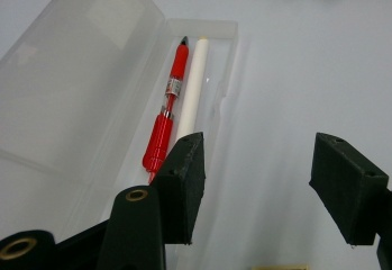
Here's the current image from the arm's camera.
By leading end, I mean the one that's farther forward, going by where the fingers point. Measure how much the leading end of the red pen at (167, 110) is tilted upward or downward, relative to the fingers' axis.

44° up.

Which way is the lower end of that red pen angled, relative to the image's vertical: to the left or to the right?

Left.

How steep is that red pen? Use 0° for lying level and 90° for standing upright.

1°.

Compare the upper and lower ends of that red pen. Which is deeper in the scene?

Upper.

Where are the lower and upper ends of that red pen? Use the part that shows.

(148, 182) and (186, 36)

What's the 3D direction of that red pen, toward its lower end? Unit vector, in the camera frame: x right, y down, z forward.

(-0.16, 0.89, -0.43)

